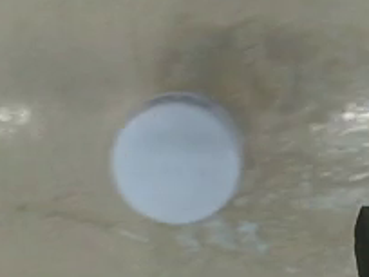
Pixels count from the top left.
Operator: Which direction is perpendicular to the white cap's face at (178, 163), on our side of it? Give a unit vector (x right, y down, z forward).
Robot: [-0.08, 0.25, -0.96]
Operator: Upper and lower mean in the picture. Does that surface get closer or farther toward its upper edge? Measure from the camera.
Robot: Closer.
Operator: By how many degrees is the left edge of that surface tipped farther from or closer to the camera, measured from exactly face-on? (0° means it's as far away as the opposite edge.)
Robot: 6 deg farther from the camera.
